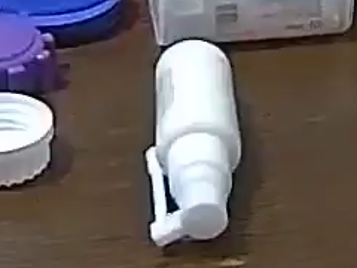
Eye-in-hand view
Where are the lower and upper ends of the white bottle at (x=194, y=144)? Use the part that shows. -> (x=190, y=247) and (x=198, y=40)
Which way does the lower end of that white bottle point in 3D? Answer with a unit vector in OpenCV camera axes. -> x=-0.04, y=0.65, z=-0.76
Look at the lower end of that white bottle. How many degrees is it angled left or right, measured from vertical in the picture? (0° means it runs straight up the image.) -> 2 degrees left
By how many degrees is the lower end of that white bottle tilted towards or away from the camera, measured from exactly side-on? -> 49 degrees towards
